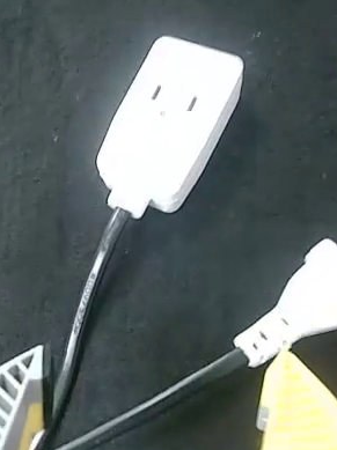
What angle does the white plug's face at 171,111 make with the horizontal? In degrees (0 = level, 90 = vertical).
2°
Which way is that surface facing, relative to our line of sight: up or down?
Up
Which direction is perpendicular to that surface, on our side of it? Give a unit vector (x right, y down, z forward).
x=-0.05, y=-0.26, z=-0.96
